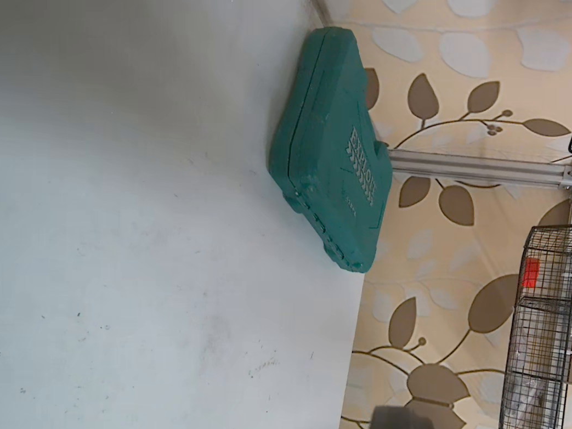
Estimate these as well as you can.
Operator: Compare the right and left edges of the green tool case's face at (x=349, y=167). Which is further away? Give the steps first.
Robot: Normal (right, down, forward): [0.85, 0.06, -0.52]
Result: Right.
